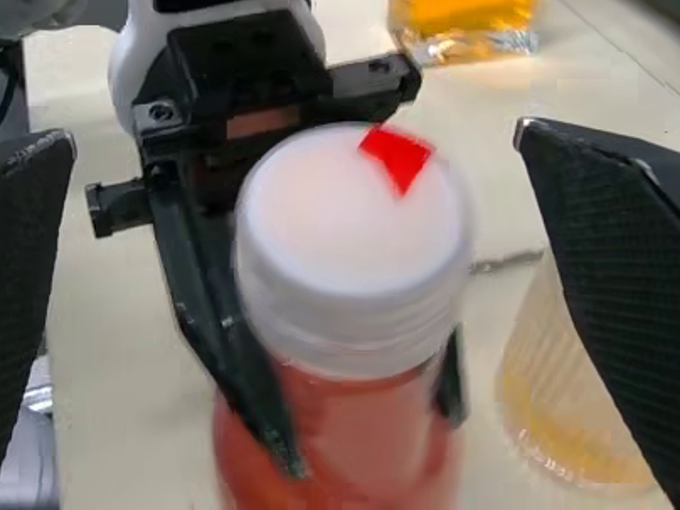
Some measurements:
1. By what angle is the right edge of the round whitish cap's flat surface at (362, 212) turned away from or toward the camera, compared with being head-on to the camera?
5 deg away
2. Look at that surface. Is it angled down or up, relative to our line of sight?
up
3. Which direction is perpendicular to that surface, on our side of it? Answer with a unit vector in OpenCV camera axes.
[0.05, -0.47, -0.88]
